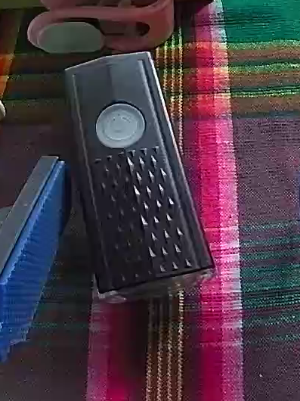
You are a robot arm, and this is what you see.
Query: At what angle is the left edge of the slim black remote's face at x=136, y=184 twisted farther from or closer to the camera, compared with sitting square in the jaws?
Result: 1° farther from the camera
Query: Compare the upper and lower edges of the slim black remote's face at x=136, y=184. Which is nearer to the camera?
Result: The lower edge
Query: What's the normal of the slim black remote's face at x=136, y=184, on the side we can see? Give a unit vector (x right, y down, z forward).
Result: [-0.07, -0.32, -0.95]
